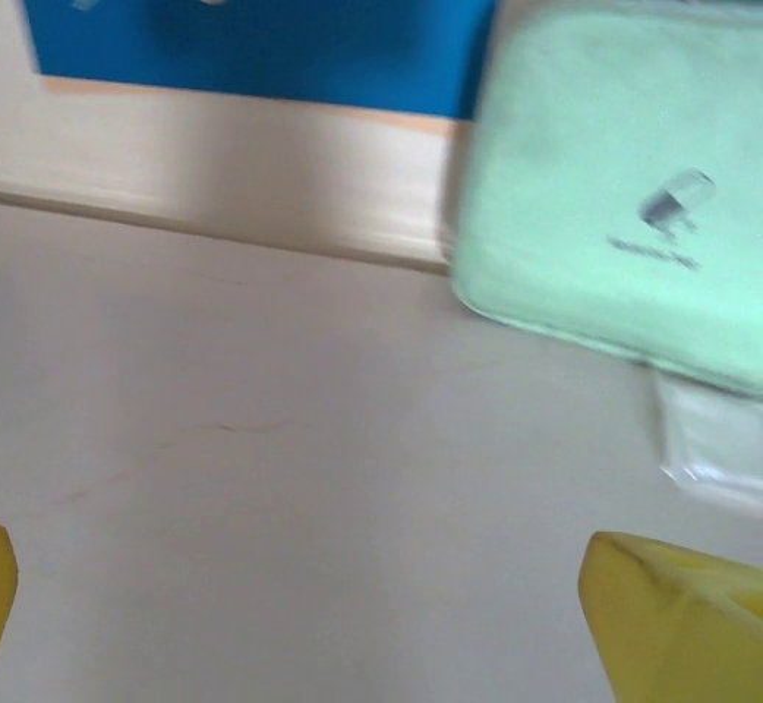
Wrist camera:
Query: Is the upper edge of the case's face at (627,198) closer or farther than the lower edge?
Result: Closer
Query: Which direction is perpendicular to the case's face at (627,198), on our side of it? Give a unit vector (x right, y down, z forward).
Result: [-0.36, 0.57, -0.74]
